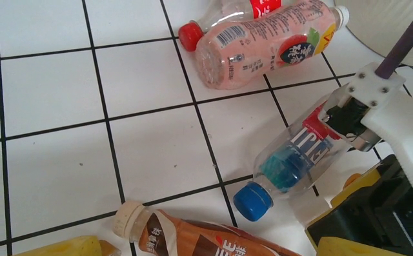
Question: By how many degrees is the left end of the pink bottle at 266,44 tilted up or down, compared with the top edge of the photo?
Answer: 18° down.

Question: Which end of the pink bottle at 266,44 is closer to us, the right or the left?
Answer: Left.

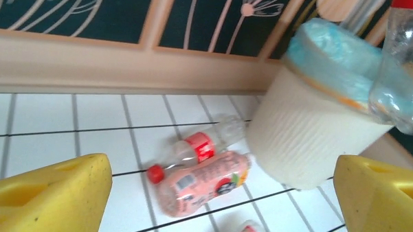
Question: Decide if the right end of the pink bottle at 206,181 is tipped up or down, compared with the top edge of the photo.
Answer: Up.

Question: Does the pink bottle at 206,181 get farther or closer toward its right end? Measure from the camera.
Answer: Farther.

